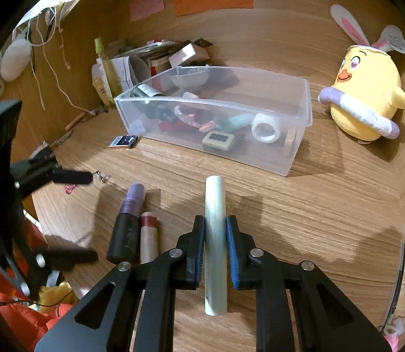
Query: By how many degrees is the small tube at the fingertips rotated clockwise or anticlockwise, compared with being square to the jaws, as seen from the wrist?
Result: anticlockwise by 1 degree
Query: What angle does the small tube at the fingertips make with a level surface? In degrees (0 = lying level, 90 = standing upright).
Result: 15 degrees
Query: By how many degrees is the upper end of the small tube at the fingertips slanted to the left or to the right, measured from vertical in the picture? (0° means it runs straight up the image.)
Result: left by 1 degree
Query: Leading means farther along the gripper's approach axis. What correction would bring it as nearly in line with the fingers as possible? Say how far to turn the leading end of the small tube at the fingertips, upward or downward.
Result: turn it down by 51 degrees
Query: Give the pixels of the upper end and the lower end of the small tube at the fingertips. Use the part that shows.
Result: (x=214, y=175) and (x=216, y=315)
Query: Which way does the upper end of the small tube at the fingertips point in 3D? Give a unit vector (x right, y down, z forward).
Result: x=0.02, y=-0.90, z=0.44
